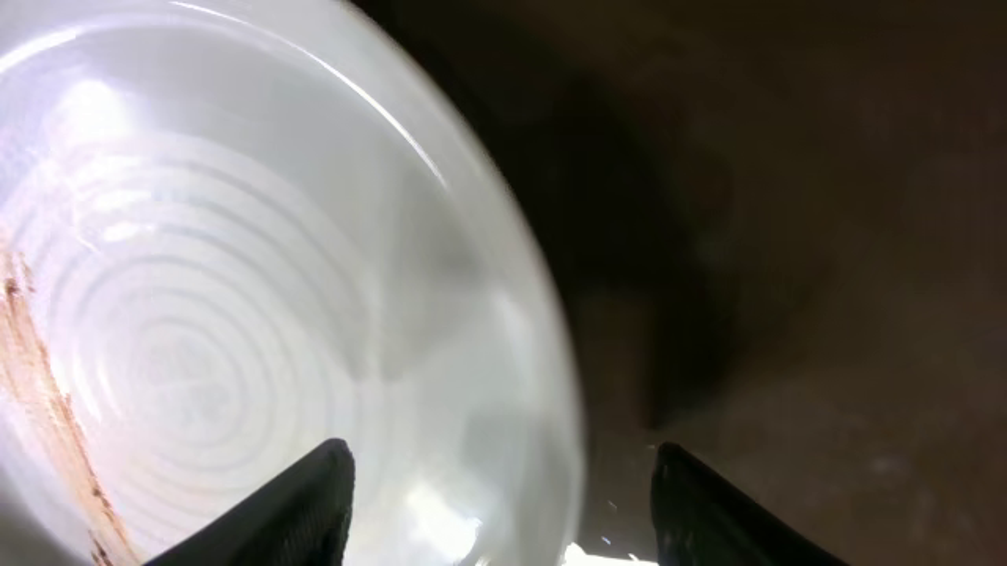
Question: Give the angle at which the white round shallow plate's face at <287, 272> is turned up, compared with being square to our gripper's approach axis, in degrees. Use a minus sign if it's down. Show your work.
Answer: Normal (right, down, forward): [-0.19, 0.25, -0.95]
Fingers: [0.00, -0.42, 0.91]
Result: 10

